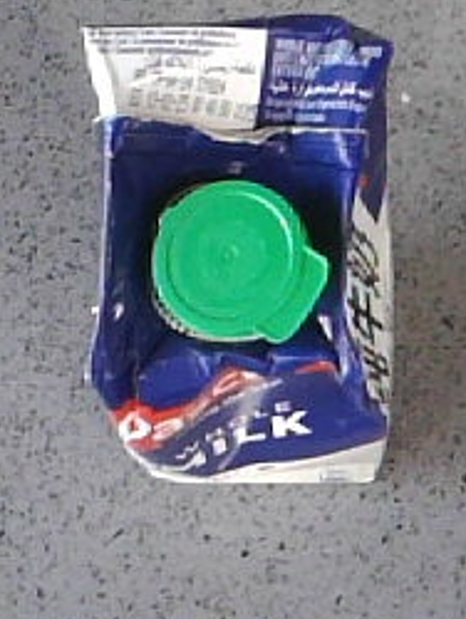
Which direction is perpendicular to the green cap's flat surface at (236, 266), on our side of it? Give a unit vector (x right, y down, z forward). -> (-0.24, -0.17, -0.96)
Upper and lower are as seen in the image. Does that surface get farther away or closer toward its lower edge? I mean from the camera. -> Closer
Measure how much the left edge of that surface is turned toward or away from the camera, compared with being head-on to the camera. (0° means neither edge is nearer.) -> Away from the camera by 14°
